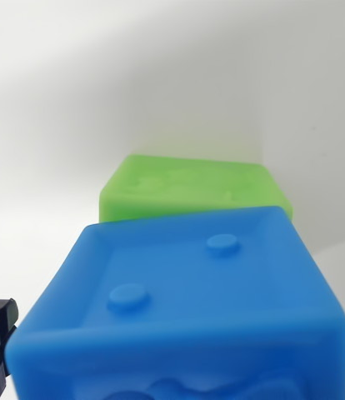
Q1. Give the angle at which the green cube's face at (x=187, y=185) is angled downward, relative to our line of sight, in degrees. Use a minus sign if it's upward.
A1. -73

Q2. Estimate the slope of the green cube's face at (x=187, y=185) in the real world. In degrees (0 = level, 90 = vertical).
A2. 89°

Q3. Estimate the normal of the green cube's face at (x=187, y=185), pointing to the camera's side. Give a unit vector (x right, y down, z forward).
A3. (0.06, -0.94, -0.32)

